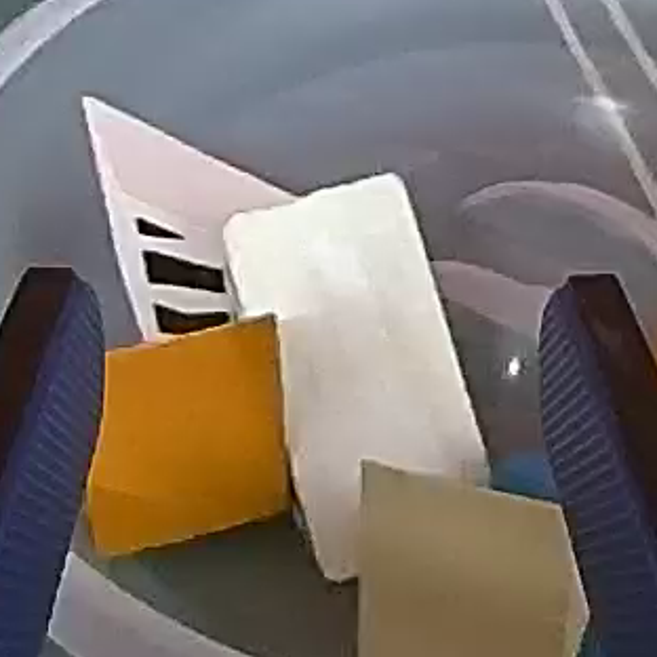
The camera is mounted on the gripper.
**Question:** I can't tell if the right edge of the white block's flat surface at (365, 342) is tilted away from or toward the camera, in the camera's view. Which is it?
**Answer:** Away.

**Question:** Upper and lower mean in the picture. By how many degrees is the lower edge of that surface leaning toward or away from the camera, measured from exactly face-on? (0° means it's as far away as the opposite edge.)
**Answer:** Toward by 4 deg.

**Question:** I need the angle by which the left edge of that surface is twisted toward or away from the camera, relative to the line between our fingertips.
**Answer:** Toward by 18 deg.

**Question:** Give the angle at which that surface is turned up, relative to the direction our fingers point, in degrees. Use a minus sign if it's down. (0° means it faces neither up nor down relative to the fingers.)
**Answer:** 35

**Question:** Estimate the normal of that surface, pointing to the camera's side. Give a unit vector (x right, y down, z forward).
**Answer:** x=0.33, y=-0.07, z=-0.94

